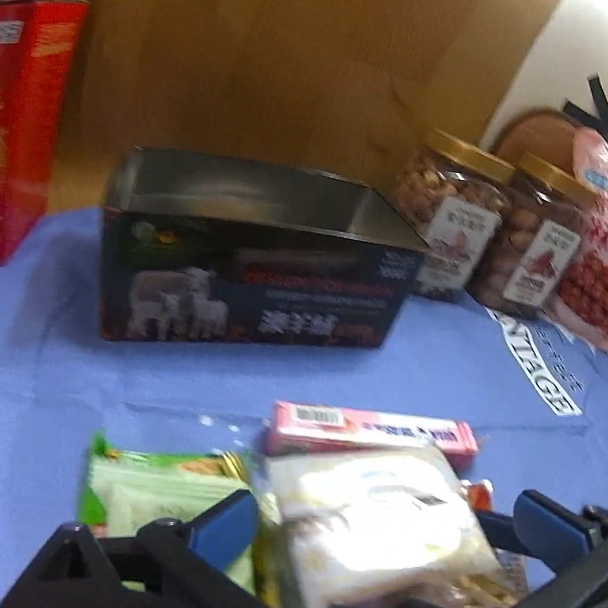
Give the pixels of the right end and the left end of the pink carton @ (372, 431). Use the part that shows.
(479, 437) and (265, 424)
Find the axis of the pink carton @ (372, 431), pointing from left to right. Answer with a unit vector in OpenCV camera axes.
(0.96, 0.16, 0.22)
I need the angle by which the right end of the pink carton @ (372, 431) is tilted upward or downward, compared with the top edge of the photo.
Down by 3°.
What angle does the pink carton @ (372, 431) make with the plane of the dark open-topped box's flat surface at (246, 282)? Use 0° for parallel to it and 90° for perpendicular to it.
9°.
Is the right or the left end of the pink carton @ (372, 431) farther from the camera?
Right.
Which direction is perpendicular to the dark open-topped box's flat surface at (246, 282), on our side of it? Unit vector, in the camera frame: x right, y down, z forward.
(0.25, 0.56, -0.79)
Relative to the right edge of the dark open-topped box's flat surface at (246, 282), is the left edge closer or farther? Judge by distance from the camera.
Closer.
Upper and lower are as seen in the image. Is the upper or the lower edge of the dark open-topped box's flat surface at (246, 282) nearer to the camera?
Upper.
